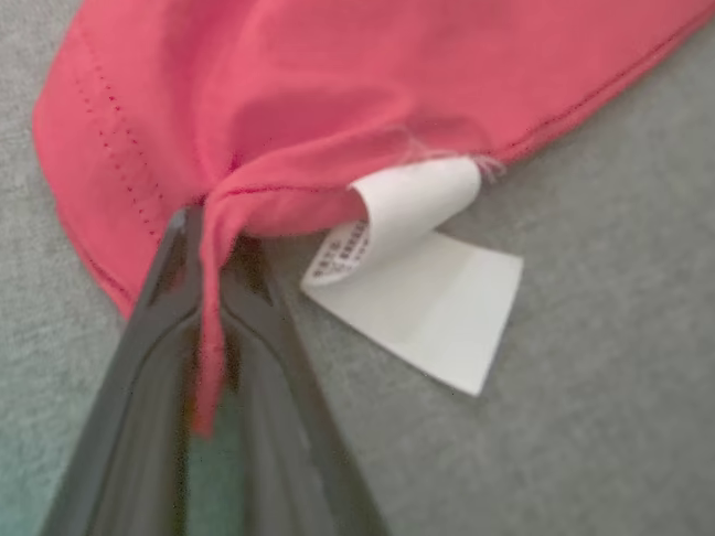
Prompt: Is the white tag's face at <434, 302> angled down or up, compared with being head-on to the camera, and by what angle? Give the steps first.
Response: Normal (right, down, forward): [0.24, -0.35, -0.91]
Result: 19° up

